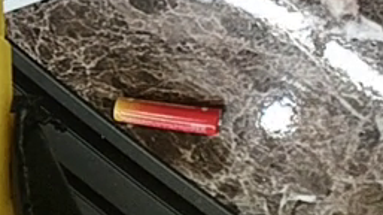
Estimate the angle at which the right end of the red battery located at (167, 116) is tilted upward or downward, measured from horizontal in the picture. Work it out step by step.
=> Ends: right (221, 122); left (113, 109)
Result: down by 7 degrees
